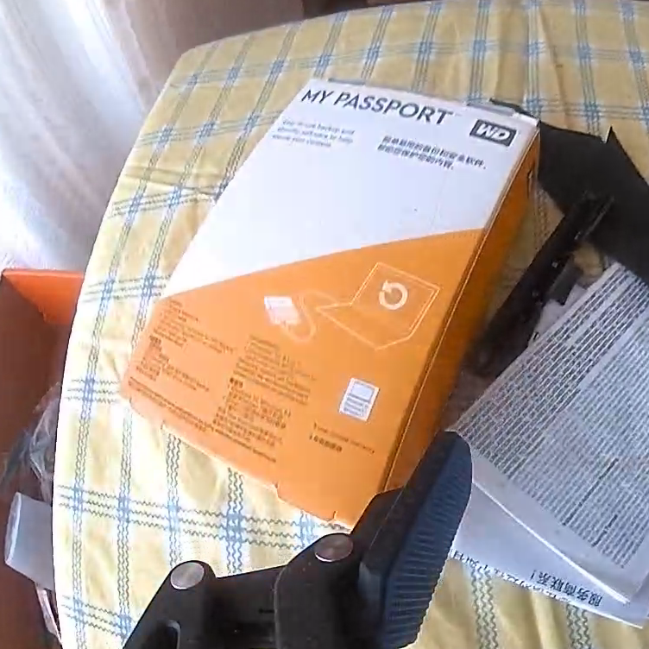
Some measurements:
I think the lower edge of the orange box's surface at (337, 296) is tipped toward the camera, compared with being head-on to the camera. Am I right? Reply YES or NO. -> YES
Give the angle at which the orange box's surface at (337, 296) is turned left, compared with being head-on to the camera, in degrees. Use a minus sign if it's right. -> 20
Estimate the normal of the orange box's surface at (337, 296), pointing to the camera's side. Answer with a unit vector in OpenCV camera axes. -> [-0.33, -0.41, -0.85]
